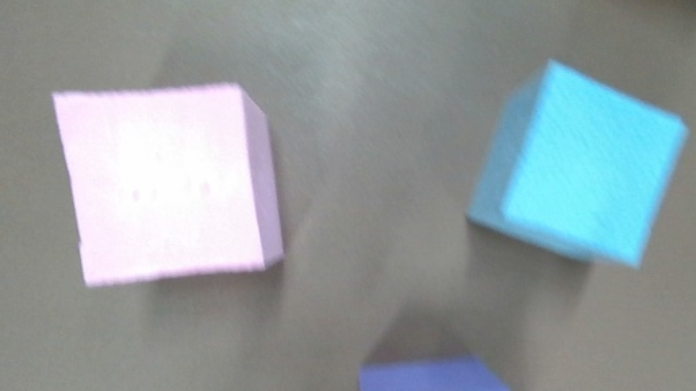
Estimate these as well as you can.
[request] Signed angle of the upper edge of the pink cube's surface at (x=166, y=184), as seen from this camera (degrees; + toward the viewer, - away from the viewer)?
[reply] -3
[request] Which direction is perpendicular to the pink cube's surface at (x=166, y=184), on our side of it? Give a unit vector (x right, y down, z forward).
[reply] [-0.02, -0.05, -1.00]
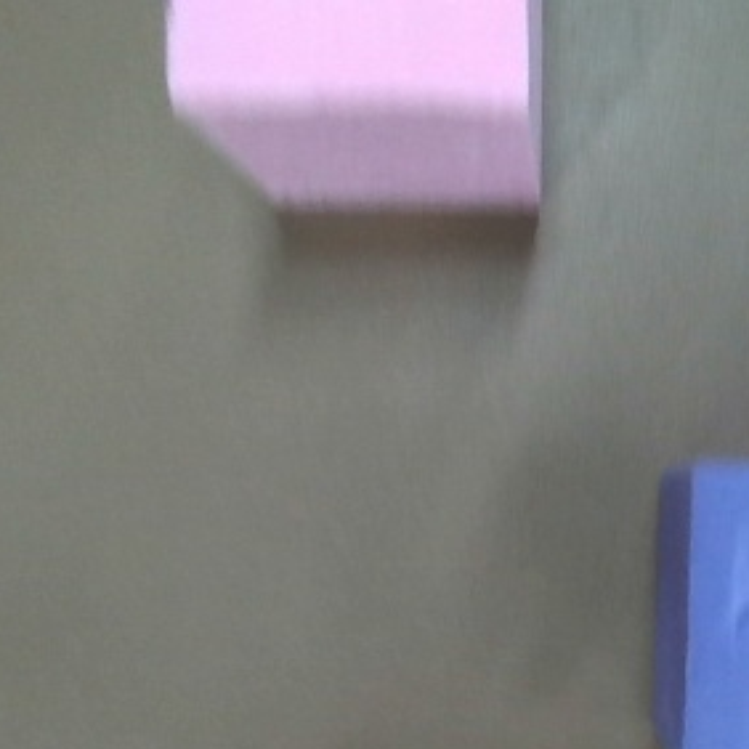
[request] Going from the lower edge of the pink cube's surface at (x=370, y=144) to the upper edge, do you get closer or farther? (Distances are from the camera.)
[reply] Closer
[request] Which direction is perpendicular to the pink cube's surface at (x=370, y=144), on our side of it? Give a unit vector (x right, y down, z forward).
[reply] [0.00, 0.99, -0.15]
